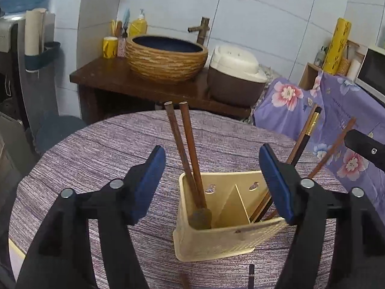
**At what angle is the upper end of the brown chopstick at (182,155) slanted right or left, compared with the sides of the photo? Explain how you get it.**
Ends: upper (168,101); lower (199,207)
Result: 16 deg left

